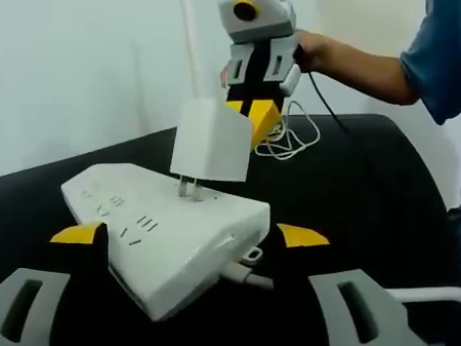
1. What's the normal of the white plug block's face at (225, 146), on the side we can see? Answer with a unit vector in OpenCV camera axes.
(0.79, 0.19, -0.58)
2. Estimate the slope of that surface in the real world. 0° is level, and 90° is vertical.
88°
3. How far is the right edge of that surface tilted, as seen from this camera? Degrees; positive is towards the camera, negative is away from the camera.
-52
